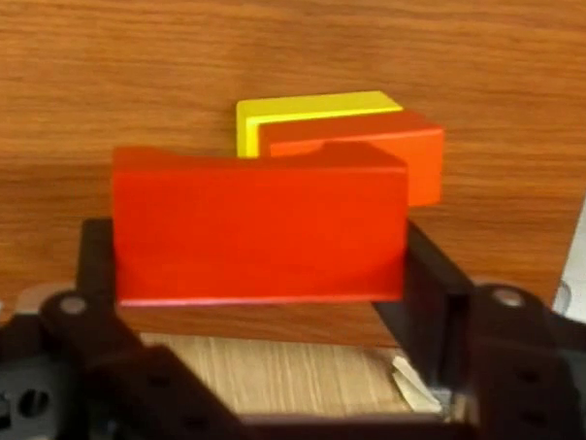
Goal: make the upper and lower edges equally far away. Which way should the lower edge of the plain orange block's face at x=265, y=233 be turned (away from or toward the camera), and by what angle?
turn it 14° toward the camera
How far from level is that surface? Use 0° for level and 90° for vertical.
12°
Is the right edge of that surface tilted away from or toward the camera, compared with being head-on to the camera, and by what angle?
11° away
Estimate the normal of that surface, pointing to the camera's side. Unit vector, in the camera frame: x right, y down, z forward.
(0.23, 0.21, -0.95)
